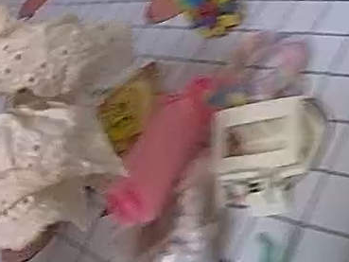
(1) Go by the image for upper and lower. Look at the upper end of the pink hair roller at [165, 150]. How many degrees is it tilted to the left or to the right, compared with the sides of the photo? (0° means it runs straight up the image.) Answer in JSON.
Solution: {"direction": "right", "degrees": 30}
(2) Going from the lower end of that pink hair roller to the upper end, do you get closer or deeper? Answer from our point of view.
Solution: Deeper
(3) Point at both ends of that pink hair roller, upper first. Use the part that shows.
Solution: [210, 77] and [123, 225]
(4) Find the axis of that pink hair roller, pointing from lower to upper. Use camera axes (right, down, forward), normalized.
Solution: (0.36, -0.56, 0.75)
